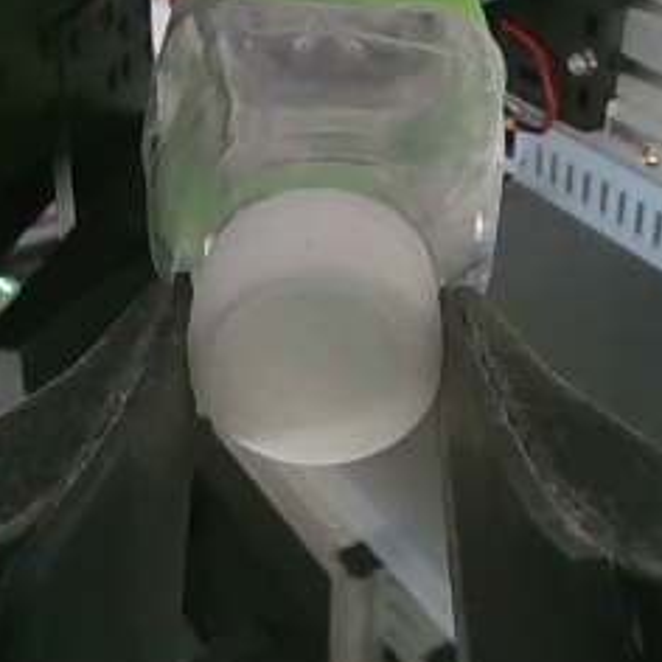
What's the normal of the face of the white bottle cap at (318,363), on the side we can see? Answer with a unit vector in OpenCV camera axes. x=0.02, y=0.47, z=-0.88
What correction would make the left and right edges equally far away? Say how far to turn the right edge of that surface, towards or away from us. Turn it 1 degree towards us.
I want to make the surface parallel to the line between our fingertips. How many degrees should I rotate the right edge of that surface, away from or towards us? Turn it 2 degrees towards us.
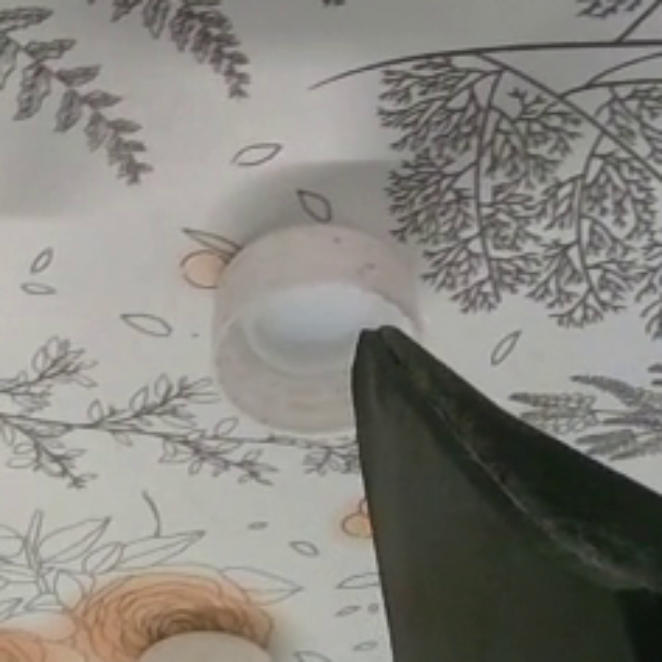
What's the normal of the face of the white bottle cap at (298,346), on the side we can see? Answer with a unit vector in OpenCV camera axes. x=0.09, y=0.73, z=-0.68
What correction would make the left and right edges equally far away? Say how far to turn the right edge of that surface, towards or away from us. Turn it 6 degrees towards us.
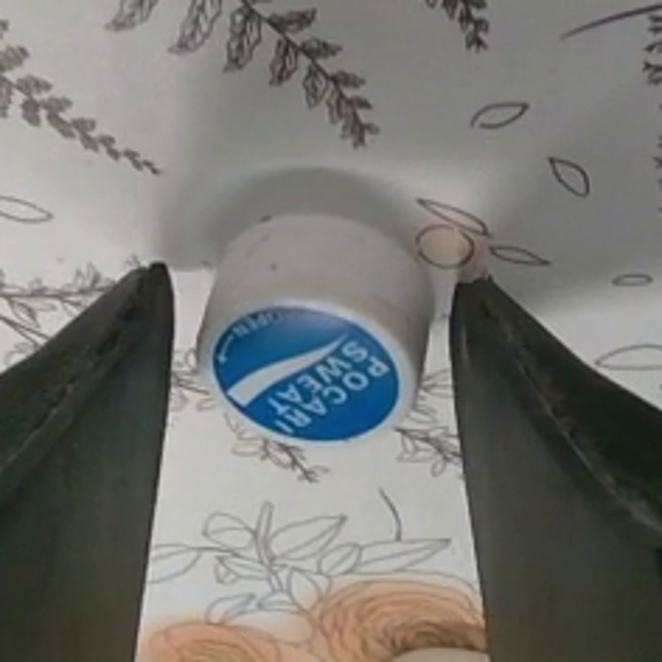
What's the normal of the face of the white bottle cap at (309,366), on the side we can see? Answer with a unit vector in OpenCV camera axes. x=-0.10, y=0.66, z=-0.74
